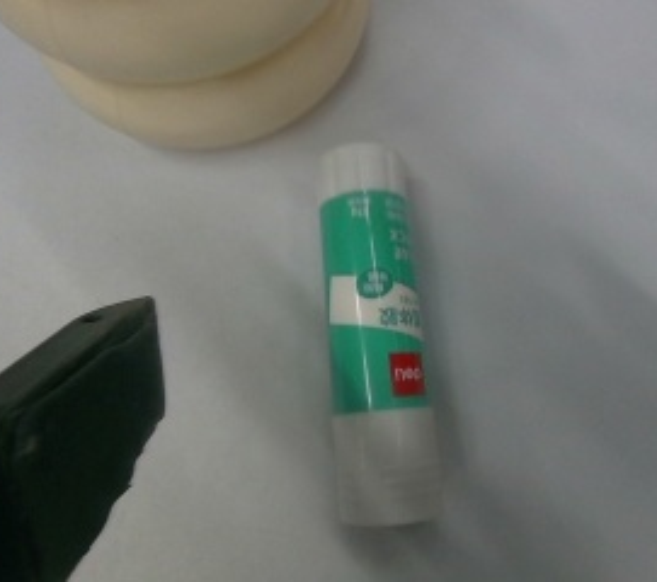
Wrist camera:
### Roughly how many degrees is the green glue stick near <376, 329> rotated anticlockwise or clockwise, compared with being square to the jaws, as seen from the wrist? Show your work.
Ends: upper <362, 143>; lower <390, 525>
Axis, lower to upper (right, down, forward): (-0.05, -0.97, 0.24)
Fingers: (0.05, -0.31, 0.95)
Result: anticlockwise by 5 degrees

